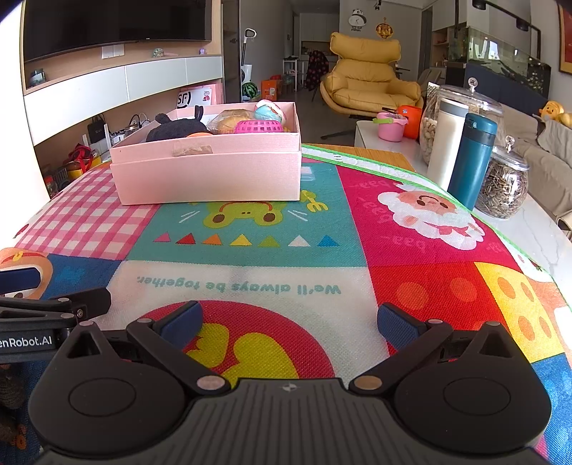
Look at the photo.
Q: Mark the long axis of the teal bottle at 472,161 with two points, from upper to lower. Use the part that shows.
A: 482,116 and 458,205
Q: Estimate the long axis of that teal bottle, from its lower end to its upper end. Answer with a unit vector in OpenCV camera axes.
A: (0.00, -0.81, -0.59)
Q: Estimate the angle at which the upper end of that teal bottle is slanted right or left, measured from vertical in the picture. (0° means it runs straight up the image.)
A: right by 15°
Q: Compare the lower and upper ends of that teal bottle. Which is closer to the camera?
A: the upper end
